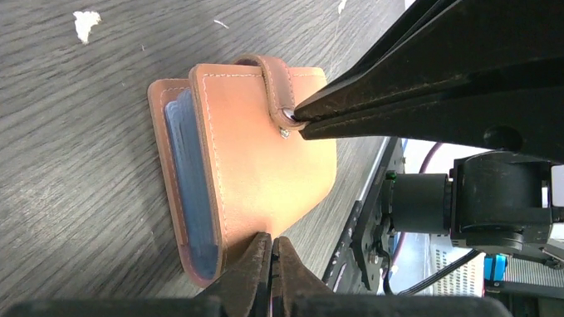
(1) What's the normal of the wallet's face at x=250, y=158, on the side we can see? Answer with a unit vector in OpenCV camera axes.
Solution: (0.85, -0.02, -0.53)
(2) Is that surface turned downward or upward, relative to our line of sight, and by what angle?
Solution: 3 deg up.
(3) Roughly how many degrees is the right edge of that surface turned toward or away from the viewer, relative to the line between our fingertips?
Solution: 57 deg away.
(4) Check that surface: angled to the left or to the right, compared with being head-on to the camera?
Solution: Right.
